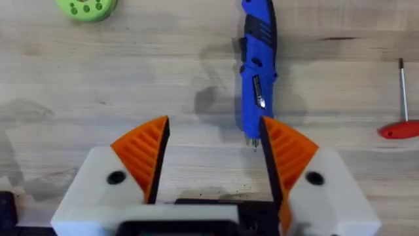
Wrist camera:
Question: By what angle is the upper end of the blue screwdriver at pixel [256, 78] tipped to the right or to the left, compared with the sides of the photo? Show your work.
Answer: Ends: upper [263, 0]; lower [250, 150]
Result: 5° right.

